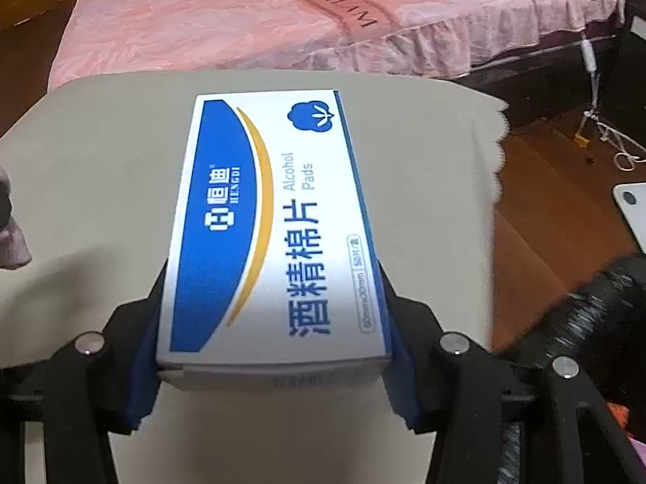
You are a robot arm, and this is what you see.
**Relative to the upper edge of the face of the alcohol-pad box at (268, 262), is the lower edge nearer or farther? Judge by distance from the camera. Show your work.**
Normal (right, down, forward): (0.08, -0.53, -0.84)
Result: Nearer.

